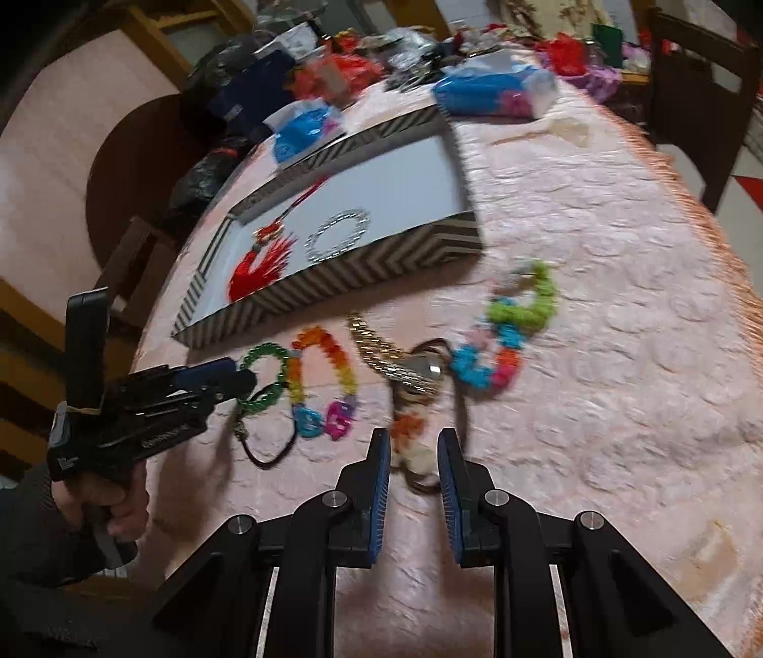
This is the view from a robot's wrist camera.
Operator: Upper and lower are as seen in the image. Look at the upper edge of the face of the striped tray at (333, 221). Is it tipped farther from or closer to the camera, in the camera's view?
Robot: Farther from the camera
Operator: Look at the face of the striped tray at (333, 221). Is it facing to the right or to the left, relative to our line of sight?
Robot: To the left
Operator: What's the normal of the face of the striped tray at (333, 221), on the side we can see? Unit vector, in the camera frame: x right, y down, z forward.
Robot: [-0.45, -0.48, -0.76]
